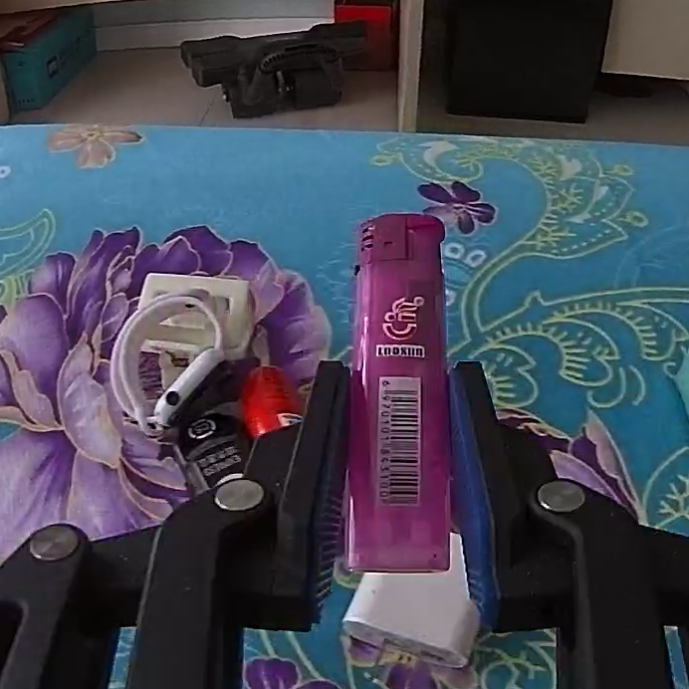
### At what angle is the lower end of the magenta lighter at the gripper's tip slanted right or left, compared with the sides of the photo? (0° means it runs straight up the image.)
right by 1 degree

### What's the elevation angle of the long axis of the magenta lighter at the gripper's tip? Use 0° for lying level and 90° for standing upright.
9 degrees

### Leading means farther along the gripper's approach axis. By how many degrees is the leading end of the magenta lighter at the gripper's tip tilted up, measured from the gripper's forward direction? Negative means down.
34

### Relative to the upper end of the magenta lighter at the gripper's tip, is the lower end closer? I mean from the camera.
yes

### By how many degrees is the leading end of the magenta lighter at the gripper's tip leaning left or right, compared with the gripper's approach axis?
0 degrees

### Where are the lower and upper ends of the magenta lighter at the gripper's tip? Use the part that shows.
(402,572) and (398,214)

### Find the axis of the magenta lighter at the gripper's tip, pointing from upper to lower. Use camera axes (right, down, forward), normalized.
x=-0.04, y=0.87, z=-0.49

